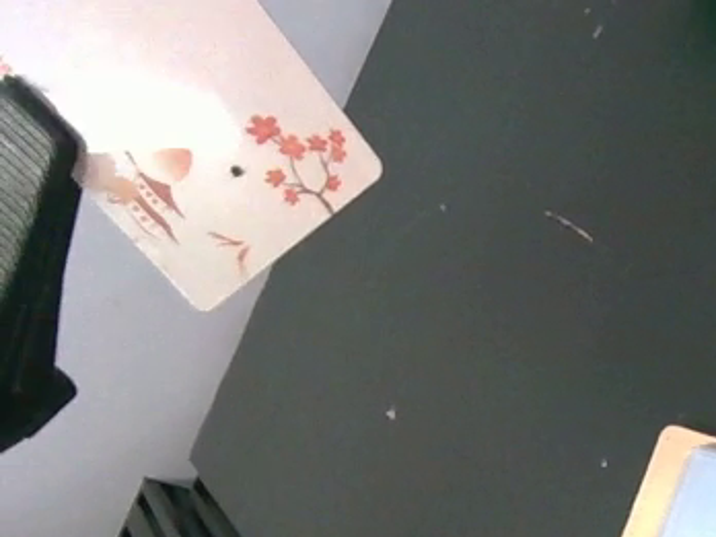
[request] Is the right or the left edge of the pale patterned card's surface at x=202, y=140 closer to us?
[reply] The right edge.
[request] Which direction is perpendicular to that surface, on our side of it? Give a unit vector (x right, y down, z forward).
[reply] (-0.21, 0.22, -0.95)
